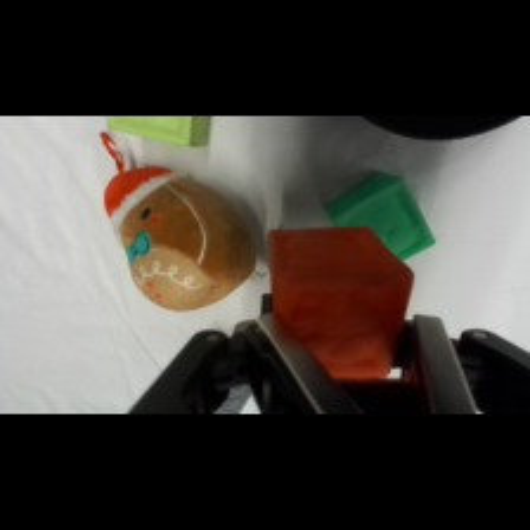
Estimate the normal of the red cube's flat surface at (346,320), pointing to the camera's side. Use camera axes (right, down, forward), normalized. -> [0.00, 0.37, -0.93]
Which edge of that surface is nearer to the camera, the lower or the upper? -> the upper edge
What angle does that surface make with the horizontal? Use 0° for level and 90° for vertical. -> 4°
